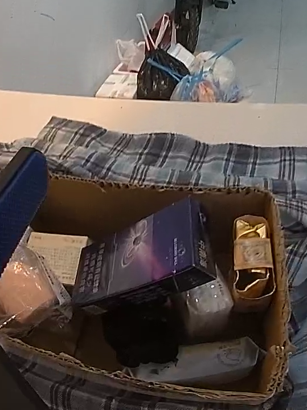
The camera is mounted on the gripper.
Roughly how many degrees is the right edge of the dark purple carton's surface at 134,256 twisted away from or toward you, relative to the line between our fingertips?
Toward me by 35°.
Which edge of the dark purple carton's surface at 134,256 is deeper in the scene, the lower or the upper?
The upper edge.
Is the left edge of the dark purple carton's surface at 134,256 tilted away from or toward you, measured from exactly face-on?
Away from me.
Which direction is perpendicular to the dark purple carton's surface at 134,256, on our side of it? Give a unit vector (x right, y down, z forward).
x=-0.63, y=-0.50, z=-0.60
